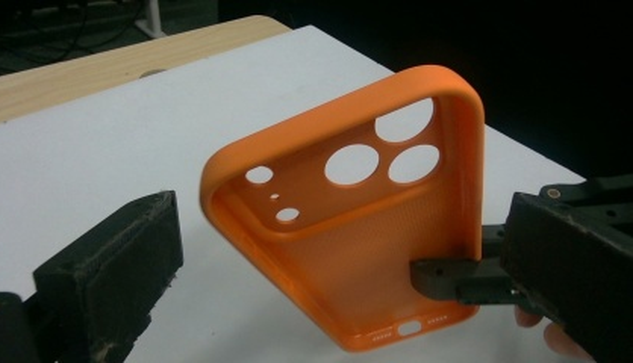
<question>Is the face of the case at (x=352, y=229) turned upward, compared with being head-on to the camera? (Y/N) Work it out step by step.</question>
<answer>Normal (right, down, forward): (0.11, 0.67, -0.73)
Result: N</answer>
